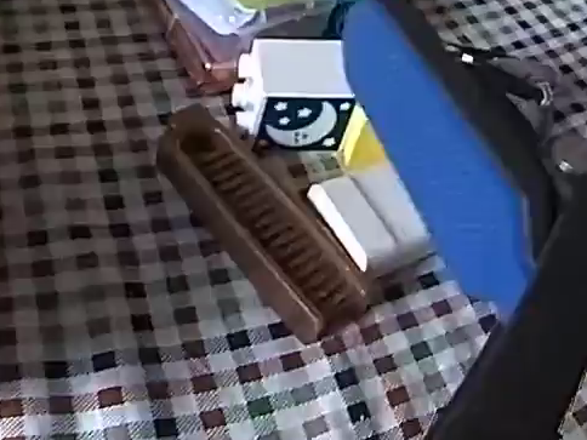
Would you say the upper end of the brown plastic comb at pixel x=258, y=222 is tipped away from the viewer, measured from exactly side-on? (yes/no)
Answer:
Yes.
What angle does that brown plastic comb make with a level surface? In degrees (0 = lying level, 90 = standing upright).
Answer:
1 deg.
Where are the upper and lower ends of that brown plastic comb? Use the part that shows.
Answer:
x=171, y=116 and x=346, y=324
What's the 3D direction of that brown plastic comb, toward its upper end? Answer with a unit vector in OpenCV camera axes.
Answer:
x=-0.61, y=-0.71, z=0.36
